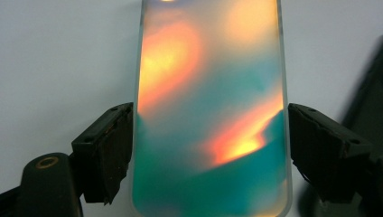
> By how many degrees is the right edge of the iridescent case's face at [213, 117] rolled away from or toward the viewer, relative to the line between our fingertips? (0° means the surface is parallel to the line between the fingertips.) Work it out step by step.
Normal (right, down, forward): [0.00, -0.13, -0.99]
Line between the fingertips: [1.00, 0.00, 0.00]
Result: 0°.
